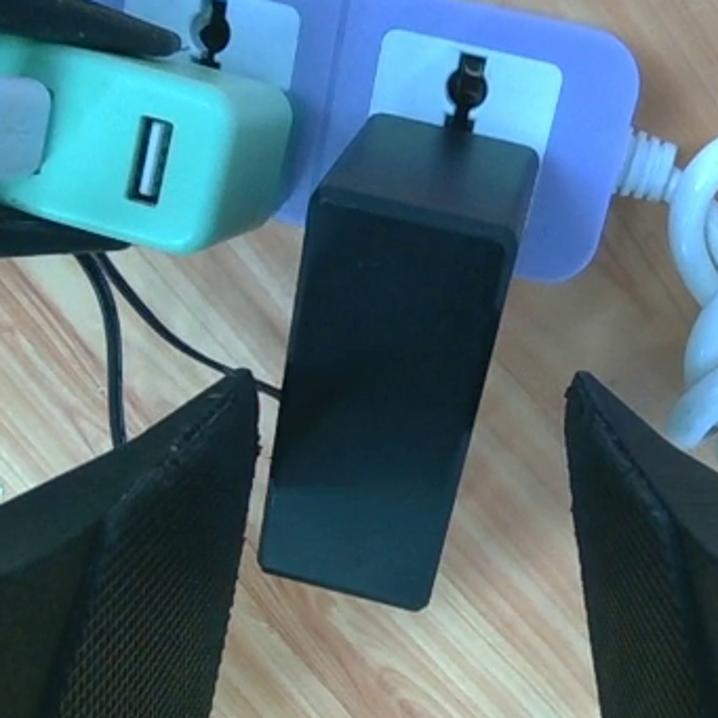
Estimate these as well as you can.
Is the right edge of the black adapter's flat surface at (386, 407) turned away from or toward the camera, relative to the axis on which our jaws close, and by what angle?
6 degrees toward.
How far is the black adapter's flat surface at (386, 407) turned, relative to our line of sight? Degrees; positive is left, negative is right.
10
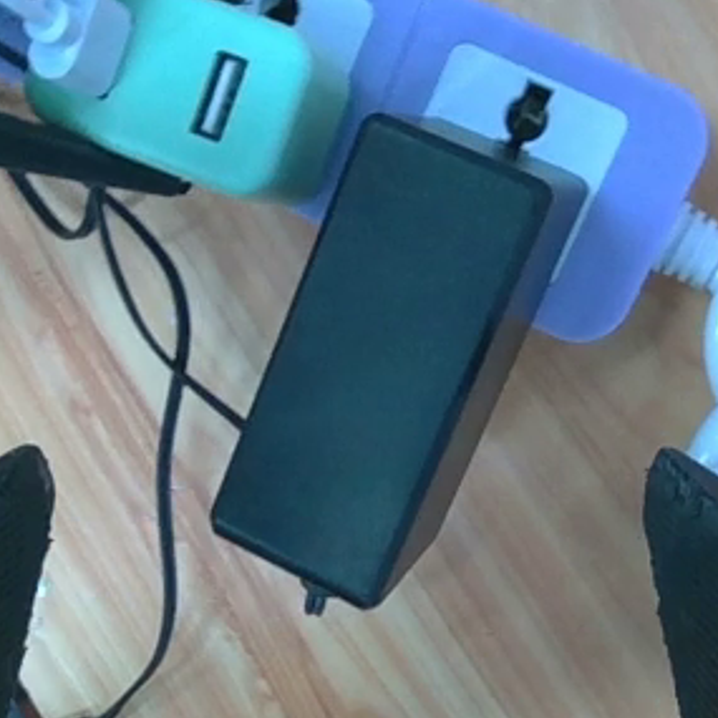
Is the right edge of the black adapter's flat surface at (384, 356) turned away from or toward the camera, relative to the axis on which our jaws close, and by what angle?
13 degrees toward.
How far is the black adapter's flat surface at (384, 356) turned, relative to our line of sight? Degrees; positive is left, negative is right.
14
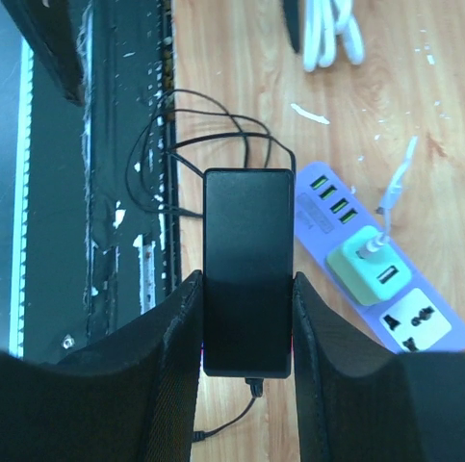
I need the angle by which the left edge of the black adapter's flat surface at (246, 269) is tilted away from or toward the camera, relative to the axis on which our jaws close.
3 degrees away.
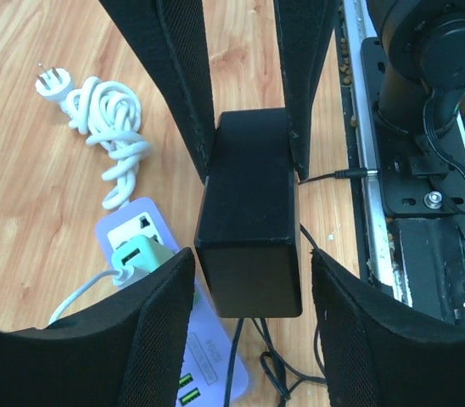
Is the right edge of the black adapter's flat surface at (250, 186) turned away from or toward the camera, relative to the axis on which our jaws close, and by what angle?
7 degrees toward.
